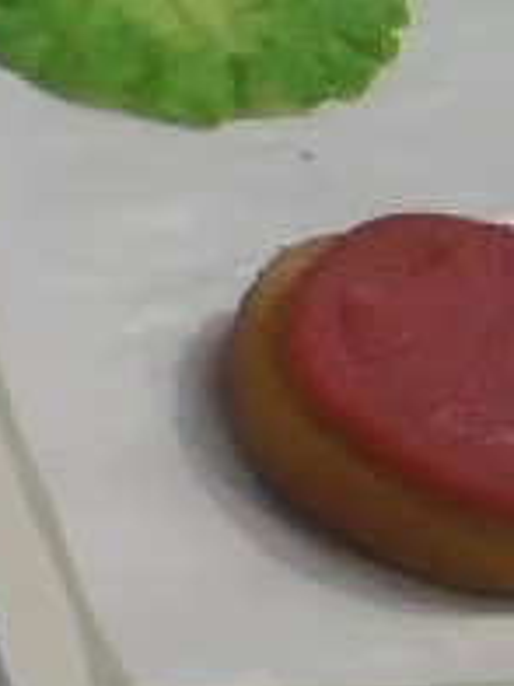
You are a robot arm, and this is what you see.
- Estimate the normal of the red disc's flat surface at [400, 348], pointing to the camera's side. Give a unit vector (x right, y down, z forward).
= x=0.32, y=-0.72, z=-0.62
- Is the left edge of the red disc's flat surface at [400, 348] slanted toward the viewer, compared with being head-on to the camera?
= yes
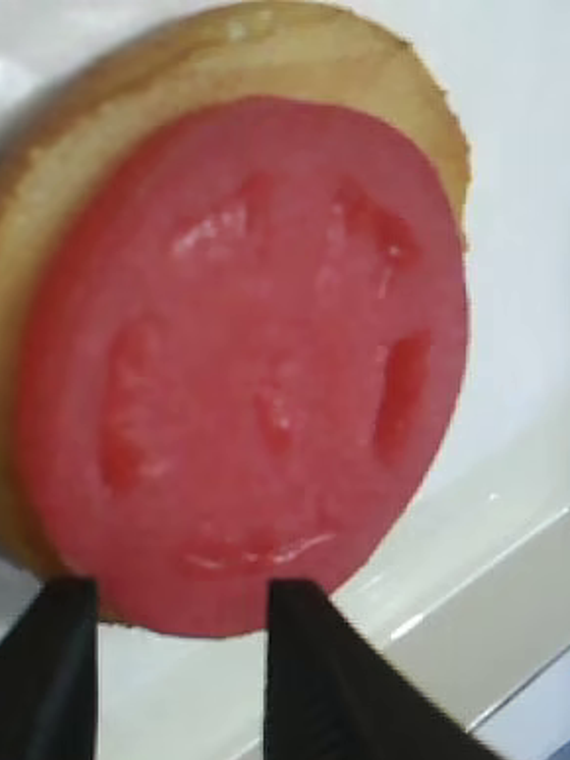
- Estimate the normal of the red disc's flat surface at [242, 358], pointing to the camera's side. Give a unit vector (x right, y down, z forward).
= x=0.65, y=0.32, z=-0.70
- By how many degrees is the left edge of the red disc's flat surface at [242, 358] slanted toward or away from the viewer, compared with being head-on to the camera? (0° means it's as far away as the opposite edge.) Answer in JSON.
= {"direction": "toward", "degrees": 40}
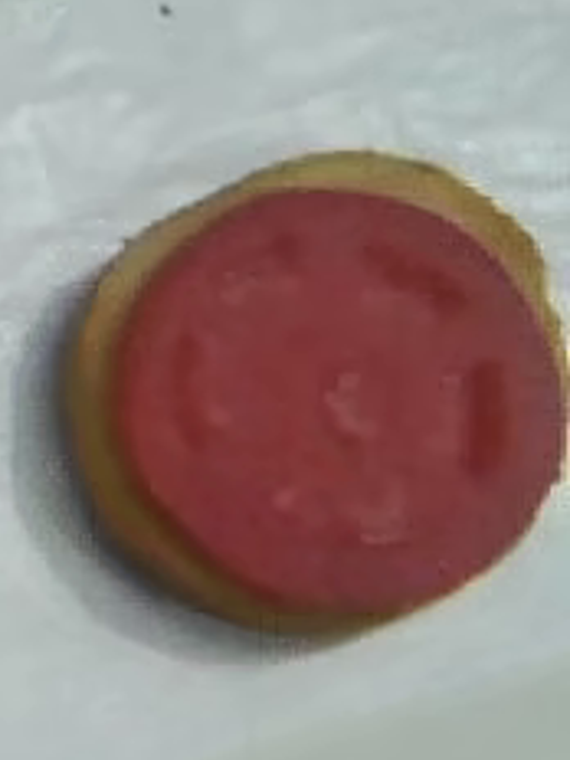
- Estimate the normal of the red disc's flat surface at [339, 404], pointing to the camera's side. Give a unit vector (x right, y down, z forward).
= x=0.39, y=-0.24, z=-0.89
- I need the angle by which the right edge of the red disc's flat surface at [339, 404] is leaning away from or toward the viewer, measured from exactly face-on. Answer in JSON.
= {"direction": "away", "degrees": 25}
